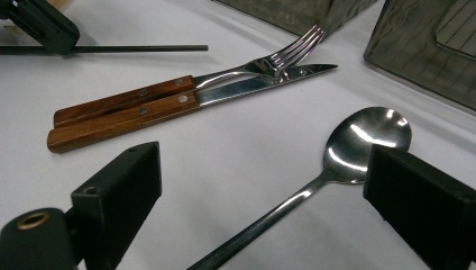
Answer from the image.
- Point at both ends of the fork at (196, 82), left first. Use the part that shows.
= (51, 120) and (326, 48)
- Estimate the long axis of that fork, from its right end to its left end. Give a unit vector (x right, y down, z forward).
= x=-0.93, y=0.29, z=-0.20
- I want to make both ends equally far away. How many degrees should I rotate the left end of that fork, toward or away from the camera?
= turn it 8 deg away from the camera
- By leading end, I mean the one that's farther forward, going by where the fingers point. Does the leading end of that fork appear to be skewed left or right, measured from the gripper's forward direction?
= right
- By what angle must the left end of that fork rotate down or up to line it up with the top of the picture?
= turn it 15 deg up
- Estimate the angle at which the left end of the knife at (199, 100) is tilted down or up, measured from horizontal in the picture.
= 15 deg down
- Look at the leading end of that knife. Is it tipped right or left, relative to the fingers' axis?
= right
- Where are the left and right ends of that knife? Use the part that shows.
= (45, 142) and (335, 63)
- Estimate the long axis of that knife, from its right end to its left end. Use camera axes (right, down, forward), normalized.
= x=-0.94, y=0.29, z=-0.18
